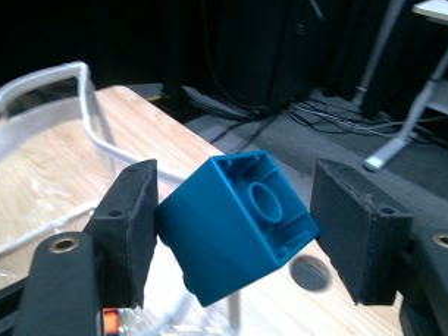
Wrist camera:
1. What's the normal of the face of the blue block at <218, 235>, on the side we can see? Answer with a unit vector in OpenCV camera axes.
(-0.54, 0.13, -0.83)
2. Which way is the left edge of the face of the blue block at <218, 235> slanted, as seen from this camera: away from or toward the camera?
Away from the camera
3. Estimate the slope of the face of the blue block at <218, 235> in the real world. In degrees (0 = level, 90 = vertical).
67 deg
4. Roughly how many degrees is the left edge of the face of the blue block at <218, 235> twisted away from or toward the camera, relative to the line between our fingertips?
Away from the camera by 36 deg
